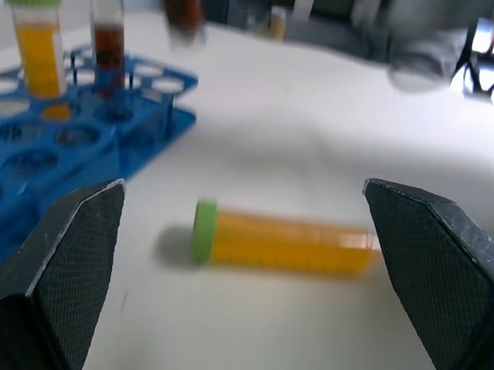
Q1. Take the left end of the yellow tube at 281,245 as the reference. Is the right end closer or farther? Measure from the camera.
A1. farther

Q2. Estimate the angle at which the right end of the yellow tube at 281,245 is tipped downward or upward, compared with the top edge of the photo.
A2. down by 6°

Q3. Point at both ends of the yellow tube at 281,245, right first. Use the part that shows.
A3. 378,255 and 192,236

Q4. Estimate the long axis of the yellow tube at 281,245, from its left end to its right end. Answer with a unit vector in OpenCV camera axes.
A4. x=0.98, y=0.11, z=0.14

